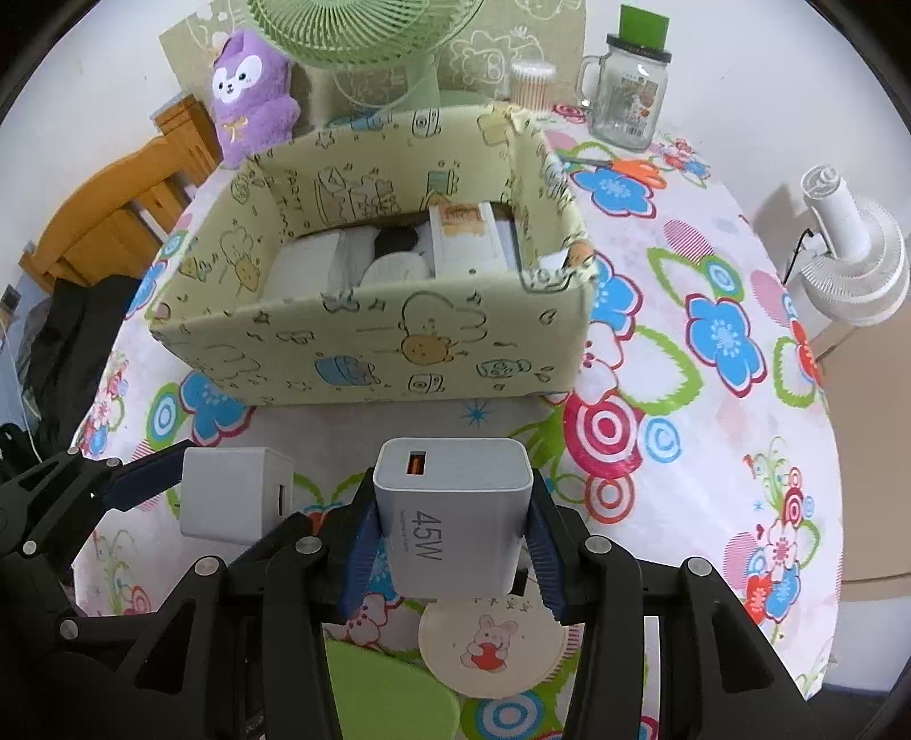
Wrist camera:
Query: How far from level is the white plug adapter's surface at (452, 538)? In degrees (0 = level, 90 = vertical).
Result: 49°
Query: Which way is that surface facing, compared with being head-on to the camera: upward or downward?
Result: downward
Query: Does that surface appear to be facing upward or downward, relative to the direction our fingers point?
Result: downward
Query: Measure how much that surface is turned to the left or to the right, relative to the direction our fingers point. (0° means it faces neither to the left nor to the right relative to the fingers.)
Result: to the left by 1°
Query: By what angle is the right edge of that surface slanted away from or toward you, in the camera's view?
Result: toward me by 1°
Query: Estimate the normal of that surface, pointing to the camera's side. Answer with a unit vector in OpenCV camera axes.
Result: x=-0.01, y=0.39, z=-0.92
